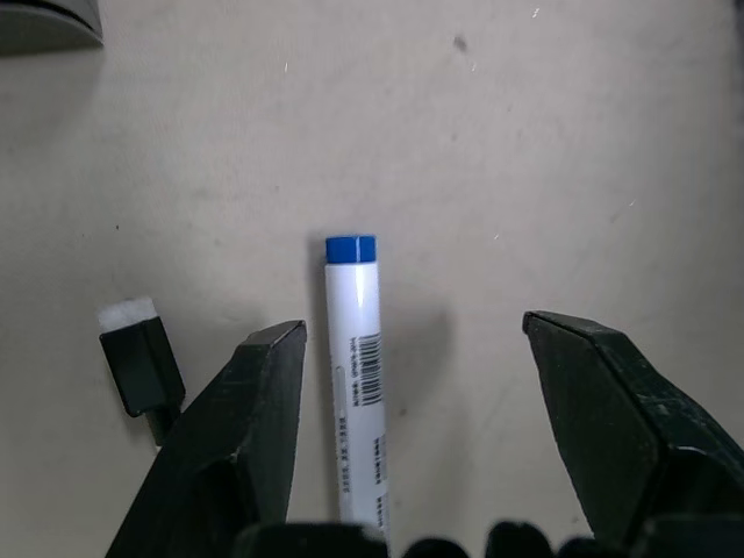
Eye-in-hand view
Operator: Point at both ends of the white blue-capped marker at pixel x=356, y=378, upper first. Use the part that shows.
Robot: x=347, y=235 and x=366, y=538
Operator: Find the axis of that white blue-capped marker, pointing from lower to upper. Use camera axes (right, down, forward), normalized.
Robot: x=-0.06, y=-0.99, z=-0.08
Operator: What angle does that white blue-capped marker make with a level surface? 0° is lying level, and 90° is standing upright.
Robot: 1°
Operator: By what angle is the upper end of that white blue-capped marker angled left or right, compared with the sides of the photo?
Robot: 4° left
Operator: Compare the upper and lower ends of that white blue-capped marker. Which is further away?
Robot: lower
